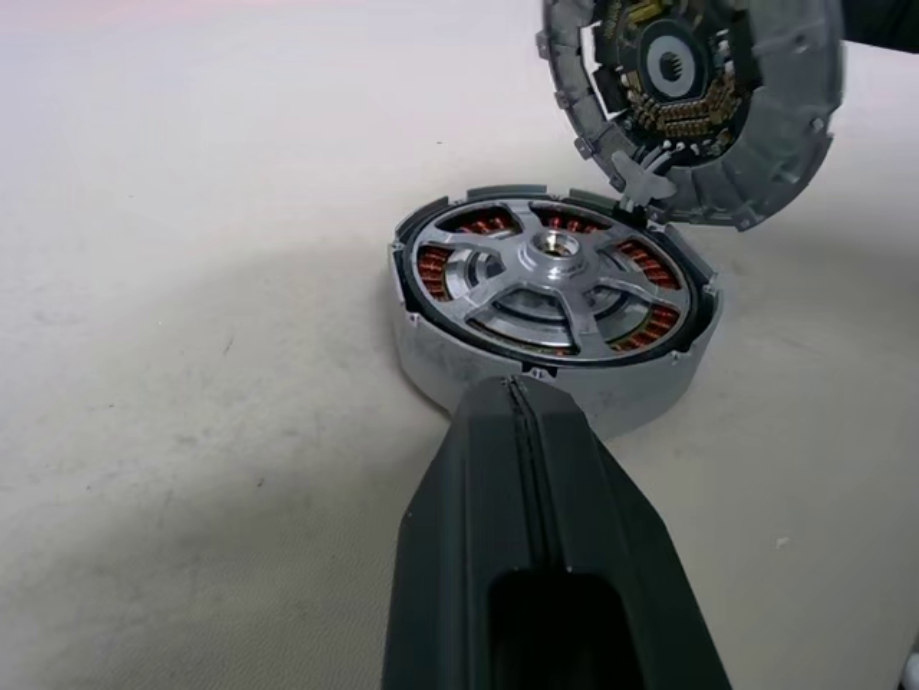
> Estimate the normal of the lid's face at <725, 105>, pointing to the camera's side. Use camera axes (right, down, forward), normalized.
(-0.83, 0.46, -0.32)
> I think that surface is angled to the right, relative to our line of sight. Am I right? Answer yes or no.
no
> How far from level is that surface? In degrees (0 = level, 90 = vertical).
80 degrees
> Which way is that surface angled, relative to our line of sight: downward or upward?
downward
